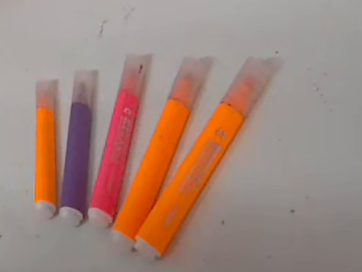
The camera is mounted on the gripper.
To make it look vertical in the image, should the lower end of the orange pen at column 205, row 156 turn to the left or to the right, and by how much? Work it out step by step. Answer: Ends: lower column 143, row 255; upper column 267, row 55
Result: turn it to the right by 32 degrees
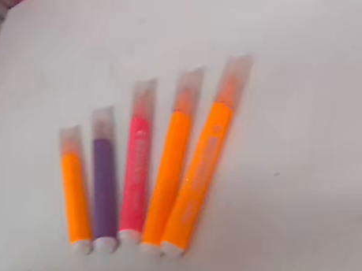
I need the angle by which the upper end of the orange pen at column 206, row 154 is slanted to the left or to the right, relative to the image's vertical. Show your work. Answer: Ends: upper column 243, row 55; lower column 169, row 256
Result: to the right by 20 degrees
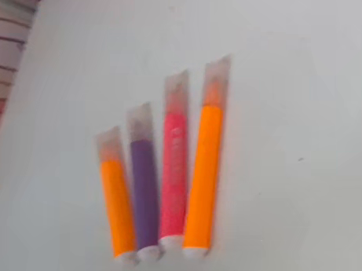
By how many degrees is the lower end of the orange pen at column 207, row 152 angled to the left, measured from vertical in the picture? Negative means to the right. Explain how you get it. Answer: Ends: lower column 195, row 256; upper column 219, row 56
Result: 7
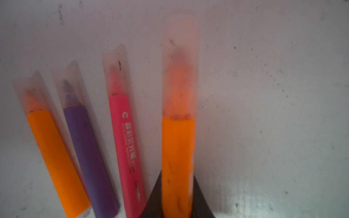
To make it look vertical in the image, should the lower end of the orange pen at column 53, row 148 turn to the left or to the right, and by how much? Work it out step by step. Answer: Ends: lower column 78, row 215; upper column 25, row 77
Result: turn it to the left by 21 degrees
